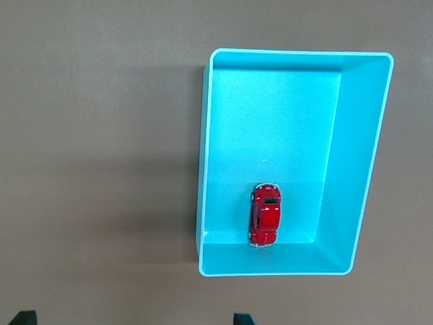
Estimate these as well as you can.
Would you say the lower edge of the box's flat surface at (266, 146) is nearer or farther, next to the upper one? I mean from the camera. farther
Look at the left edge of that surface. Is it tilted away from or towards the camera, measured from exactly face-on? towards the camera
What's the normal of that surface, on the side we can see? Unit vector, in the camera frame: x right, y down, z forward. [0.20, 0.17, -0.97]
